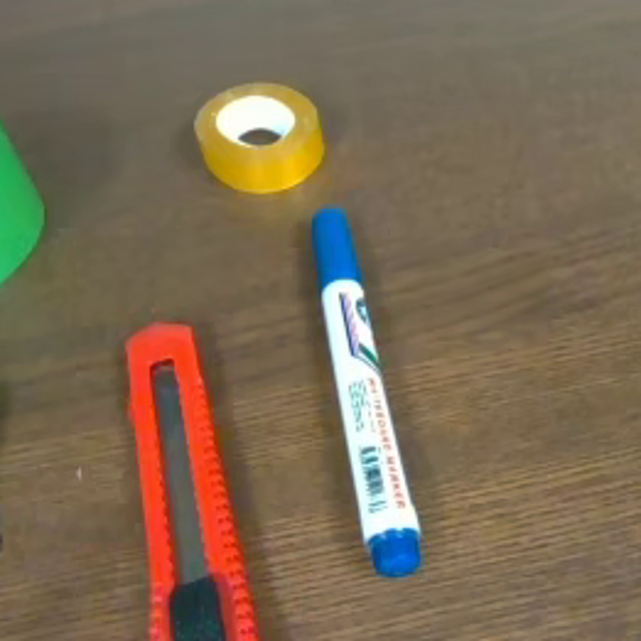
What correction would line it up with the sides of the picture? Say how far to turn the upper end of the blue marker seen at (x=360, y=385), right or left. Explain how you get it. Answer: Ends: upper (x=324, y=209); lower (x=400, y=576)
Result: Turn it 12 degrees right
